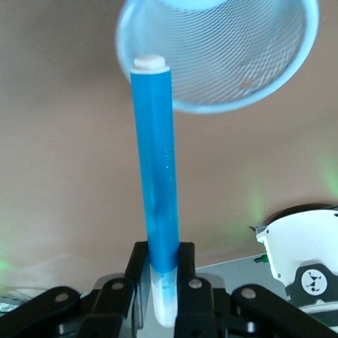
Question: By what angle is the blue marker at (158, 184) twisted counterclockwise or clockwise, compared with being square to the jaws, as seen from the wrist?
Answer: CCW by 1°

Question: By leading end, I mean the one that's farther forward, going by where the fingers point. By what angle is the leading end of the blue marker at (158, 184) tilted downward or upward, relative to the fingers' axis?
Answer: down by 72°

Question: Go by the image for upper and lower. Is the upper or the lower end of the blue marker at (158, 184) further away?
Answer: lower

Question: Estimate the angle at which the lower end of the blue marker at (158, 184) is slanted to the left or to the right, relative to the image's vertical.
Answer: right by 4°

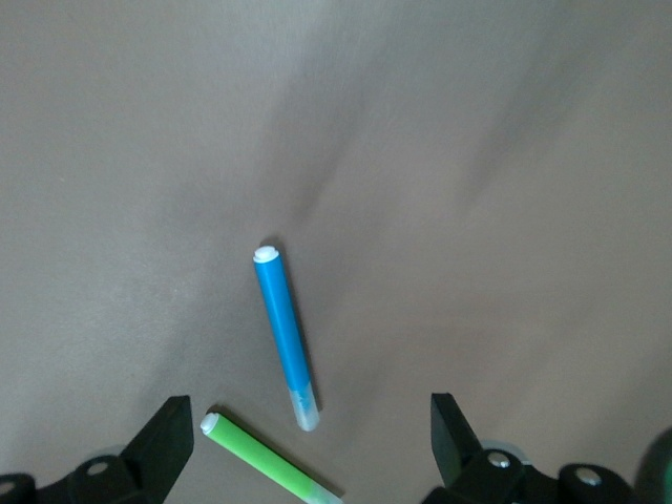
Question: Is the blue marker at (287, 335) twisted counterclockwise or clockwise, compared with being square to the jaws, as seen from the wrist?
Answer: CCW

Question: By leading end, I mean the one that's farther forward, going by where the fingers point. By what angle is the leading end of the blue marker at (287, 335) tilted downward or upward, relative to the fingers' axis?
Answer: down by 74°

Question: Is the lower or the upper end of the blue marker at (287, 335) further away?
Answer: lower

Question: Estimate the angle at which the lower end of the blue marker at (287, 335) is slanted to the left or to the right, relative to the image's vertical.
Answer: right by 15°

